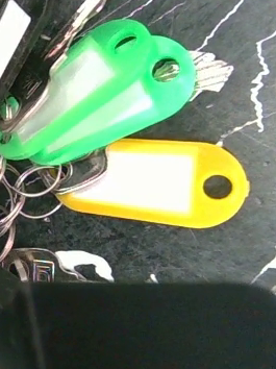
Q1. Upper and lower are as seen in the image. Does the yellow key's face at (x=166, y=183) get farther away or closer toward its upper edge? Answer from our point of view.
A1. closer

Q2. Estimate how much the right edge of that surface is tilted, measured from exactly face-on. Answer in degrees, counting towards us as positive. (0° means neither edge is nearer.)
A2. 4

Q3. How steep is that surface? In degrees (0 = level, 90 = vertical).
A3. 8°

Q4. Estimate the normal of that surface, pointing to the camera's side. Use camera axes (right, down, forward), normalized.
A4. (-0.12, 0.16, -0.98)

